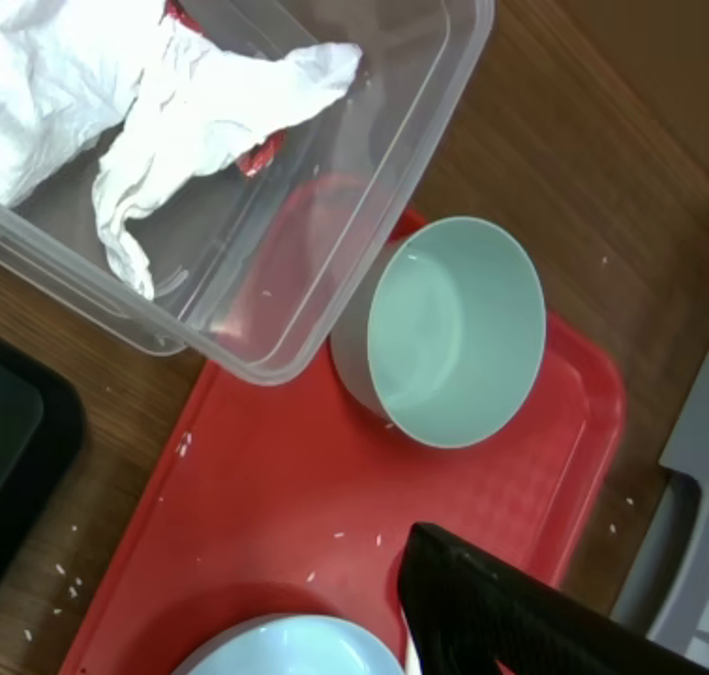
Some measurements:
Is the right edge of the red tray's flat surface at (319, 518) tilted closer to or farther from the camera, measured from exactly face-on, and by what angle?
38 degrees farther
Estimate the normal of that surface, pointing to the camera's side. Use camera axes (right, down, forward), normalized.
(0.63, 0.07, -0.77)
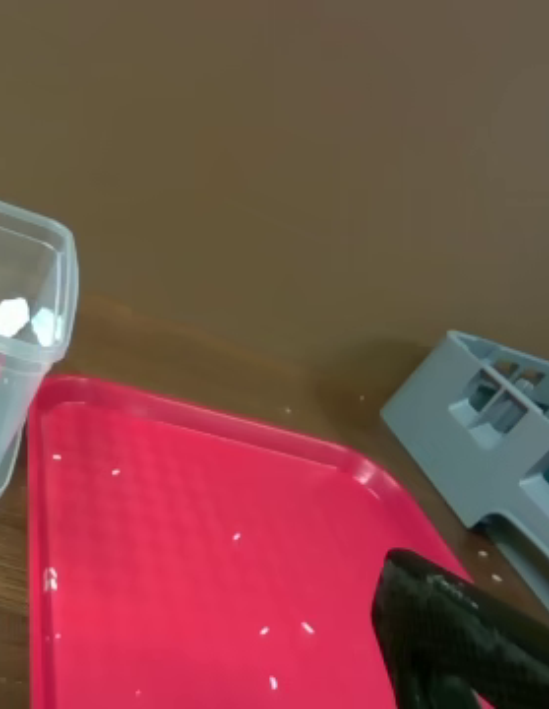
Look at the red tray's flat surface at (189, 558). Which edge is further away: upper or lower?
upper
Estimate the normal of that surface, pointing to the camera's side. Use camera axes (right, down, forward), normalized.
(0.47, -0.81, -0.35)
